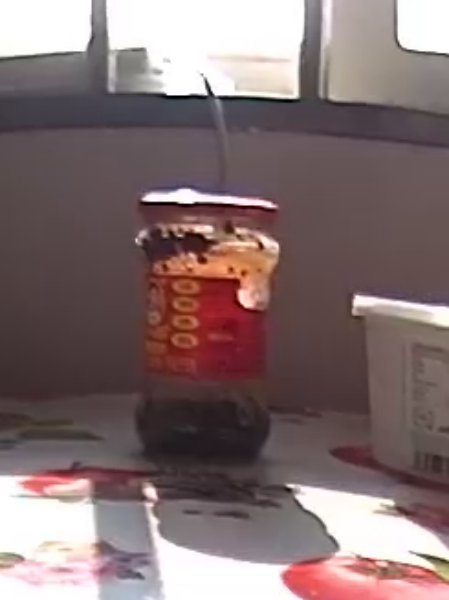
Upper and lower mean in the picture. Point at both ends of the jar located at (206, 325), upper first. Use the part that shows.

(217, 192) and (194, 459)

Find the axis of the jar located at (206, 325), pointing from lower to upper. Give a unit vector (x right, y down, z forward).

x=0.10, y=-0.99, z=-0.05

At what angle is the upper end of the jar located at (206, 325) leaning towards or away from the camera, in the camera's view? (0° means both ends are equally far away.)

4 degrees towards

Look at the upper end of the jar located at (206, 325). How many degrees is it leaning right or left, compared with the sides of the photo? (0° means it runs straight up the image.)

5 degrees right

